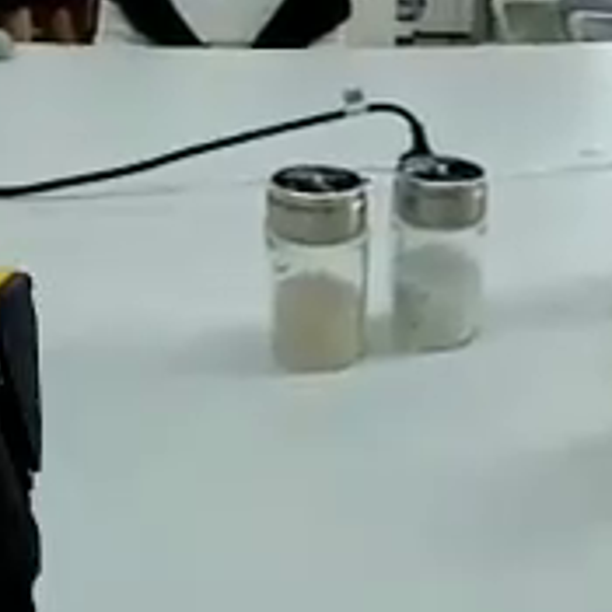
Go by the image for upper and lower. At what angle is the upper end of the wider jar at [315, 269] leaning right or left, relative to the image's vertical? 0 deg.
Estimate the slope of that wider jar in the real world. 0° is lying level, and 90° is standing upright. 88 deg.
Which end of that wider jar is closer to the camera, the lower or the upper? Upper.
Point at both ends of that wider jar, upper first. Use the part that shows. [315, 165] and [316, 373]
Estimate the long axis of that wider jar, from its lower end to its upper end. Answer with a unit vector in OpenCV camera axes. x=0.00, y=-0.88, z=-0.47
